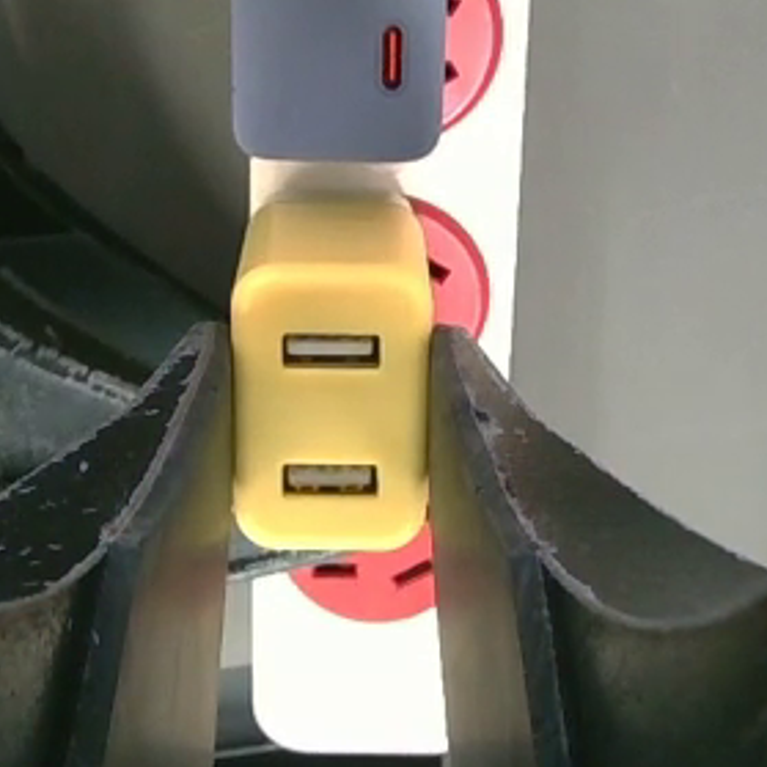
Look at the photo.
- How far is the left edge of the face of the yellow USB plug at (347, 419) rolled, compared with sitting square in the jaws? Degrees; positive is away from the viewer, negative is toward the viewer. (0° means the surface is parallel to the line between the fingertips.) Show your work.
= Normal (right, down, forward): [0.09, 0.33, -0.94]
Line between the fingertips: [1.00, 0.00, 0.03]
Result: -3
